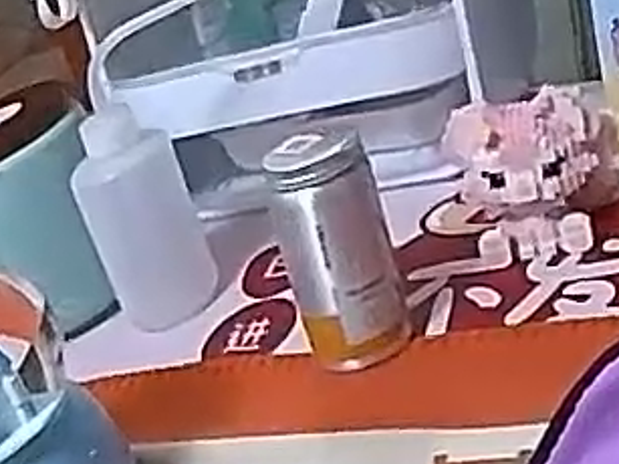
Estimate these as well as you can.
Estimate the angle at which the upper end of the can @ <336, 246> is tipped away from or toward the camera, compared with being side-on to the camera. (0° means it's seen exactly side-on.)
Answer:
21° toward.
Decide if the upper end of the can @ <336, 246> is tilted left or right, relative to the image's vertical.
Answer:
Left.
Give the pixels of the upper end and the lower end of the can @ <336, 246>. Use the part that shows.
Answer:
<308, 128> and <368, 364>
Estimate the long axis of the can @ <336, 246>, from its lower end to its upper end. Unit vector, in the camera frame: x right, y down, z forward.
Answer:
[-0.27, -0.90, -0.34]
